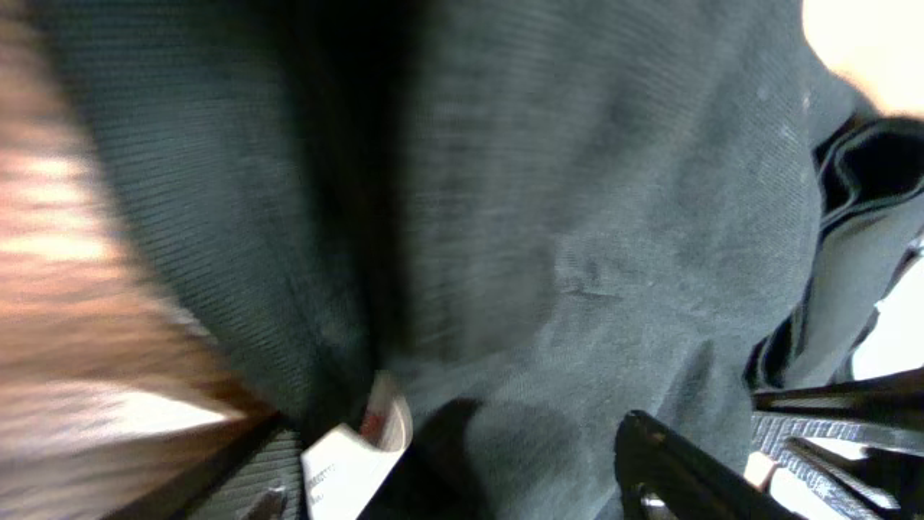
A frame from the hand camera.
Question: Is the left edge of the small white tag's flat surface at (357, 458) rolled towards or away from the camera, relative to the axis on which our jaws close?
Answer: towards

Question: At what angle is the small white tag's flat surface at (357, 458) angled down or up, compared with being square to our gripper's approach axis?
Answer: 10 degrees up

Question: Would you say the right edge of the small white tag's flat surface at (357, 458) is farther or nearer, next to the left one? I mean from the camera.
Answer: farther

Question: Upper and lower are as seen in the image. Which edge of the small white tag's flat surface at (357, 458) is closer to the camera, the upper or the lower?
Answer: upper

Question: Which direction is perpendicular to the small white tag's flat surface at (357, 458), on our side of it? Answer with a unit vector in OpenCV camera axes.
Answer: (0.42, 0.25, -0.87)

